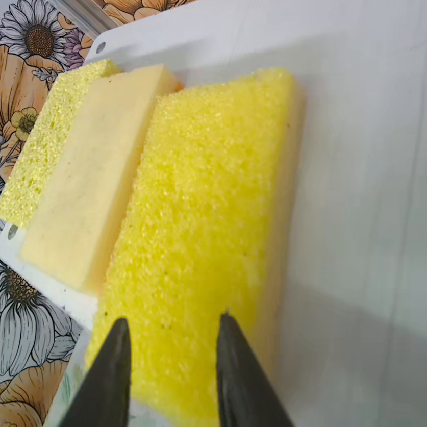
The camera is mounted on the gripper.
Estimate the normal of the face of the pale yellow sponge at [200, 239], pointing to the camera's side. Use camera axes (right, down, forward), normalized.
[-0.51, -0.32, -0.80]

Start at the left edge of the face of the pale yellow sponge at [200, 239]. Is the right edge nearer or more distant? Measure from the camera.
Nearer

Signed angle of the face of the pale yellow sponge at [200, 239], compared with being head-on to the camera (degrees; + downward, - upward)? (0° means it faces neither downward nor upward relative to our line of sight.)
-19

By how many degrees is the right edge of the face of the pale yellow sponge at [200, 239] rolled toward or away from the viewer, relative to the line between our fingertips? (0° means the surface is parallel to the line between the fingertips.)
37° toward

